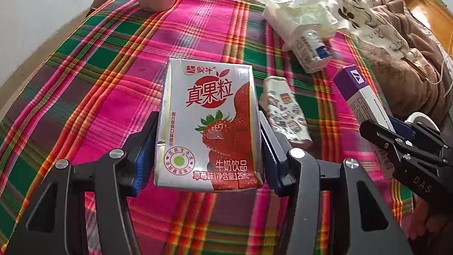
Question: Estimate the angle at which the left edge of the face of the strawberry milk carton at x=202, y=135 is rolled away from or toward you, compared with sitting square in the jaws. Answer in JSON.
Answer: {"direction": "toward", "degrees": 3}

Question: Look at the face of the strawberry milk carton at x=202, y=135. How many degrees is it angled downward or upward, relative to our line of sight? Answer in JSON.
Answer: {"direction": "up", "degrees": 13}

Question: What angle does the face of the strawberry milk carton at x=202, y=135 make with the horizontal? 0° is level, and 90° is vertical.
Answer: 13°

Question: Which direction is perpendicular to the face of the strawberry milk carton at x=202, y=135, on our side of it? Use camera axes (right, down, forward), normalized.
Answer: (0.16, -0.26, -0.95)

